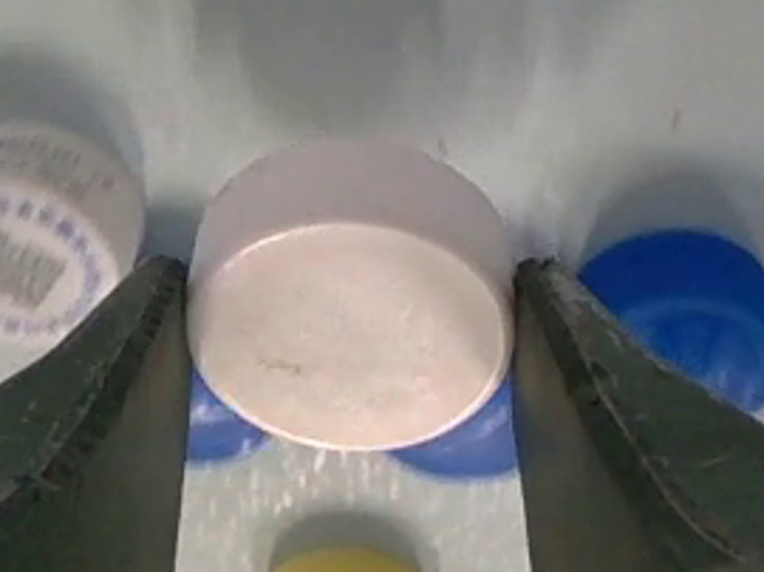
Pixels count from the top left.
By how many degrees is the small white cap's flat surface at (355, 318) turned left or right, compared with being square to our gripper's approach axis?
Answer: 0 degrees
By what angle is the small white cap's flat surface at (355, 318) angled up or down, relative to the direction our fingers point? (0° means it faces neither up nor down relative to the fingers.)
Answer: up by 21 degrees
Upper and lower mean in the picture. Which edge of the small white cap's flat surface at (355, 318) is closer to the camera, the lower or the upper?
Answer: upper
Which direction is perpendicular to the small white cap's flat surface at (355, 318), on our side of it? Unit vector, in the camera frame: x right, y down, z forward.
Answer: [0.01, 0.60, -0.80]
